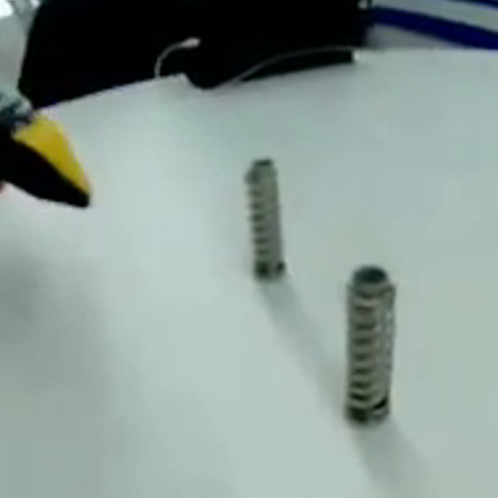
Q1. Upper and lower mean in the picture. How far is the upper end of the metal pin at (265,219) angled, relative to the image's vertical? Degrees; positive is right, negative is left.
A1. -5

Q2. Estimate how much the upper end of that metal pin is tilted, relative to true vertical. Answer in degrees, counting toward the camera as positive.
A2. 1

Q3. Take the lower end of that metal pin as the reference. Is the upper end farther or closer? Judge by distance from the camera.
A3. Closer

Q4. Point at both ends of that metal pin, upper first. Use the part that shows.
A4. (260,159) and (270,279)

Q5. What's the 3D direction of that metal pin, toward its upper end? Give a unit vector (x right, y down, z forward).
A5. (-0.10, -0.86, -0.50)

